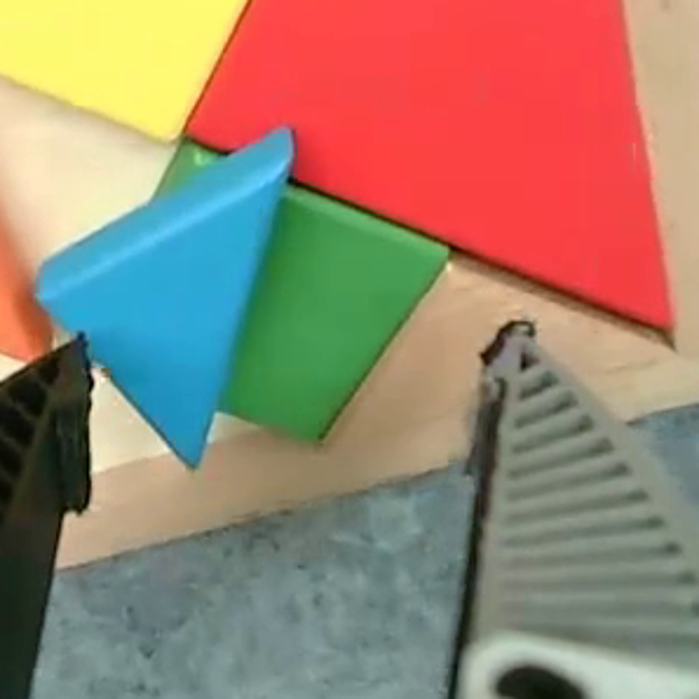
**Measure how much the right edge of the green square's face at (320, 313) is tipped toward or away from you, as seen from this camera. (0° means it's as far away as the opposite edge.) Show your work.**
Normal (right, down, forward): x=0.11, y=0.62, z=-0.77
Result: 6° away

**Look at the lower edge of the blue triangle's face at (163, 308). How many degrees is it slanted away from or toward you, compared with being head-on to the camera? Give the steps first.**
Normal (right, down, forward): x=-0.02, y=0.53, z=-0.85
Result: 30° away

